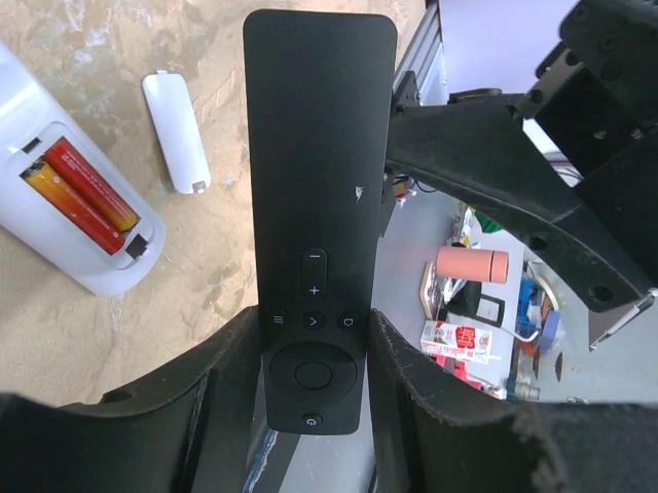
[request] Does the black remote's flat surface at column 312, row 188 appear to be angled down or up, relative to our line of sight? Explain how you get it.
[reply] Normal (right, down, forward): x=-0.05, y=0.43, z=-0.90
Result: down
